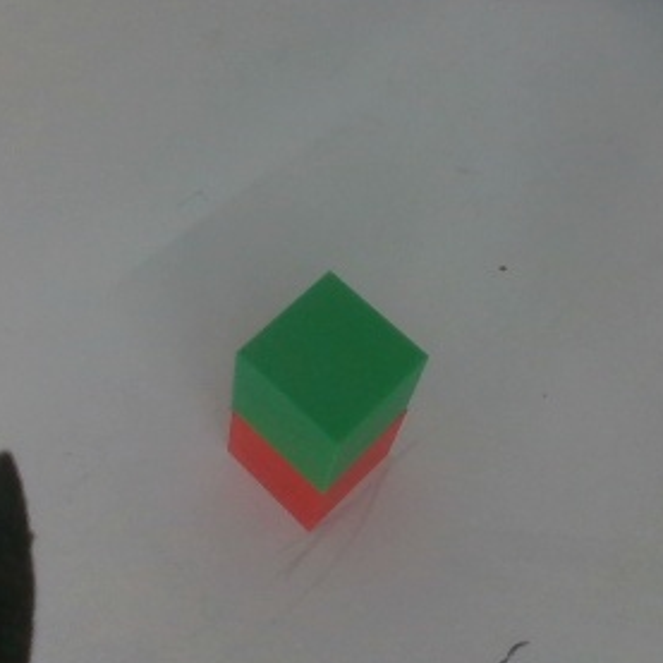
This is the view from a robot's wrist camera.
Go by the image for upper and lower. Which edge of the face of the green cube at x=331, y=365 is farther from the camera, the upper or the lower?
upper
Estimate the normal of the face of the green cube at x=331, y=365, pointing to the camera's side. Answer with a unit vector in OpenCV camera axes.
[0.10, -0.30, -0.95]
